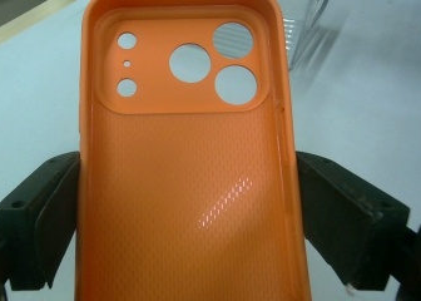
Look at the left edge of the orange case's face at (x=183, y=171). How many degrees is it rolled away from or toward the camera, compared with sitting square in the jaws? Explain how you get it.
Normal (right, down, forward): [0.18, -0.16, -0.97]
Line between the fingertips: [0.98, 0.00, 0.18]
Result: 0 degrees.
